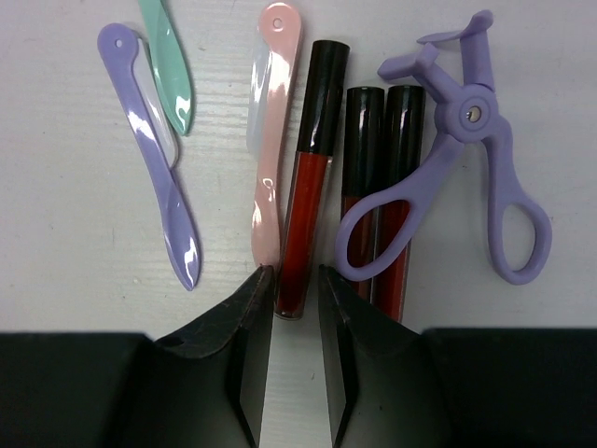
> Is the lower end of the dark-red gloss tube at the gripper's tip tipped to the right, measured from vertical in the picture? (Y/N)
N
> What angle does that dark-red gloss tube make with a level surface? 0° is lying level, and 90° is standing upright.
1°
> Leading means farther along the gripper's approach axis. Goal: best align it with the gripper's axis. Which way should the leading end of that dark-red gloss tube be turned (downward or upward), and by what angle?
turn it down by 53°
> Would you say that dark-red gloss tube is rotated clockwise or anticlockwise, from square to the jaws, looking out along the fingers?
clockwise
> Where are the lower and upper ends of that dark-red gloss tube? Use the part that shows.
<286, 319> and <333, 40>
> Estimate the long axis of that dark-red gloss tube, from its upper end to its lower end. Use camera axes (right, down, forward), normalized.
[-0.16, 0.97, 0.21]
